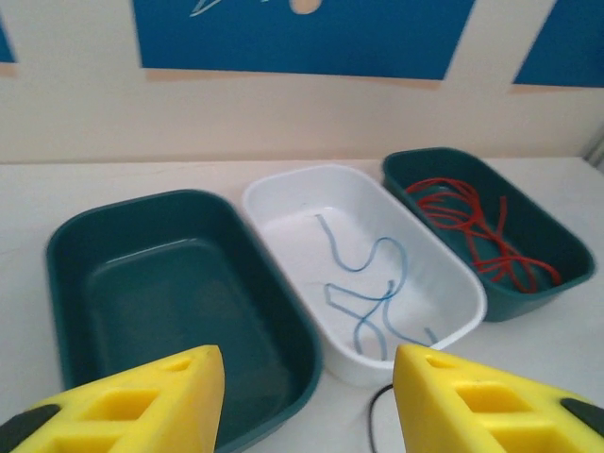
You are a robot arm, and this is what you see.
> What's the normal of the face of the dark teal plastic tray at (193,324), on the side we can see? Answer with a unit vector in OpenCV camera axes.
x=0.14, y=-0.72, z=-0.68
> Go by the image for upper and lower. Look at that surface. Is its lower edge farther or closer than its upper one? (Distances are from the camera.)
closer
